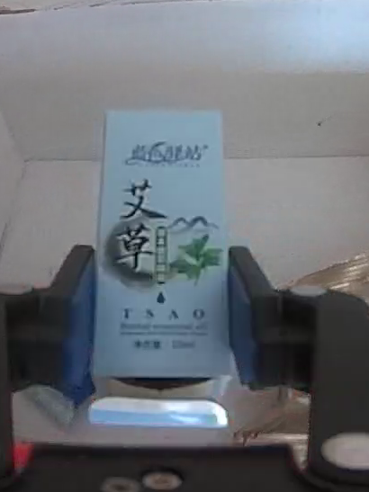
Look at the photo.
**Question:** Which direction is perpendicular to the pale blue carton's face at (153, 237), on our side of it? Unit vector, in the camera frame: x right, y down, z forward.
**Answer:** (0.00, -0.39, -0.92)

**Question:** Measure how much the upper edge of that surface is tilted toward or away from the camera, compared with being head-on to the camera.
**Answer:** 24 deg away from the camera.

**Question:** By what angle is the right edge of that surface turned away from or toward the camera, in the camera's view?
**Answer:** 2 deg toward the camera.

